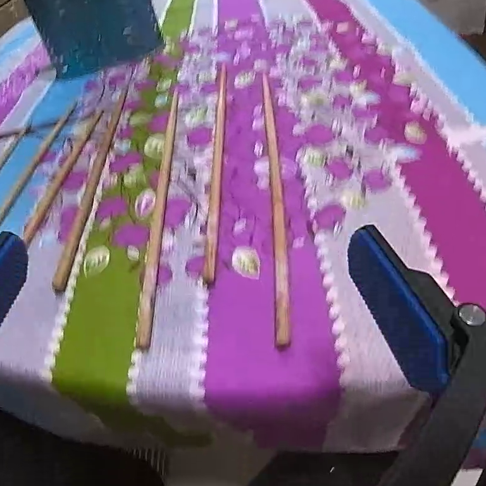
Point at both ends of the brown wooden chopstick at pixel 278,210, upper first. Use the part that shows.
264,72 and 284,348

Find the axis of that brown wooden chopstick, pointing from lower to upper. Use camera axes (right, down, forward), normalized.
(0.01, -0.80, 0.61)

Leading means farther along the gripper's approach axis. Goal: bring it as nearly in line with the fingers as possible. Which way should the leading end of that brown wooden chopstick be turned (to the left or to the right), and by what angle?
Turn it left by 7°

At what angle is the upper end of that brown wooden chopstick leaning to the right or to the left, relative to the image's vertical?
Left by 4°

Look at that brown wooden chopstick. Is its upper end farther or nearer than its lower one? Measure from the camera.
Farther

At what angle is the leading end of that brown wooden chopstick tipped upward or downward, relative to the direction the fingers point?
Up by 21°

